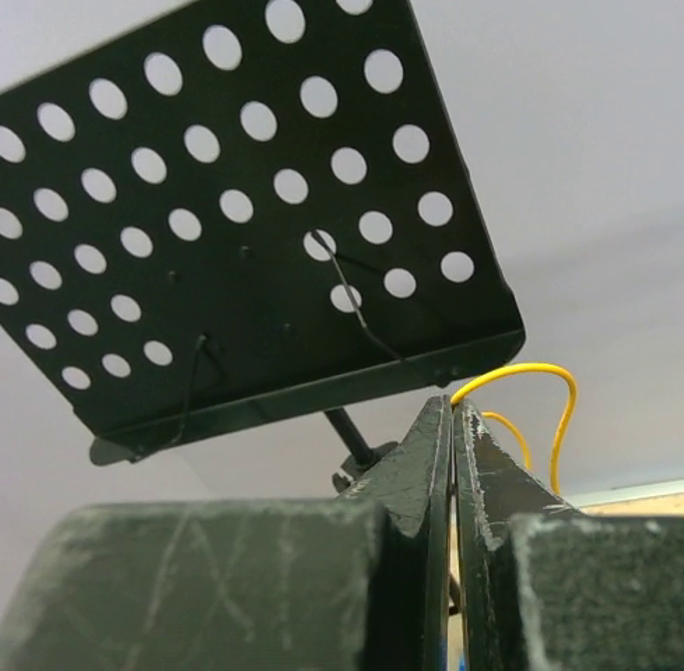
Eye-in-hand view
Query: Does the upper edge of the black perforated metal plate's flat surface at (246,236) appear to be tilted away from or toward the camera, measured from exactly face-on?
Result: toward
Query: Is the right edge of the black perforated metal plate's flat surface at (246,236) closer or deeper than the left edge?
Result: closer
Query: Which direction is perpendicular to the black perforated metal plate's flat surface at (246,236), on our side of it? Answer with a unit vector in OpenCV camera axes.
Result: (-0.28, 0.50, -0.82)
